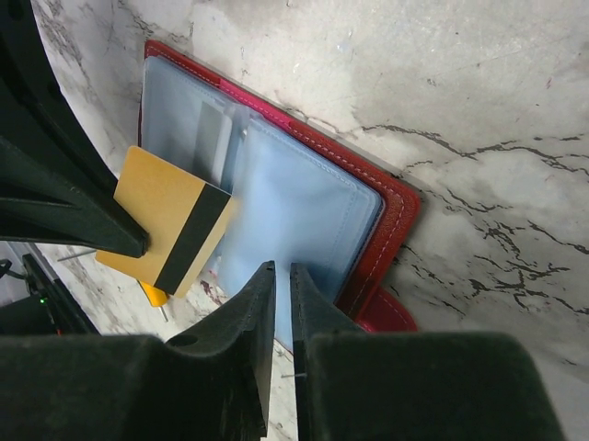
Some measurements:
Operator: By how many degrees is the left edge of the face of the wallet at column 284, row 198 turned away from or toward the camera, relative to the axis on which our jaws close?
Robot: 39° away from the camera.
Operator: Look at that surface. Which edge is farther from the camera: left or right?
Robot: The left edge.
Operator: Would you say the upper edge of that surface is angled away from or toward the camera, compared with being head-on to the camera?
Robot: Toward the camera.
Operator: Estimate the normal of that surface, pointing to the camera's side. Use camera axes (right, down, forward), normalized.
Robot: (-0.64, 0.26, -0.72)
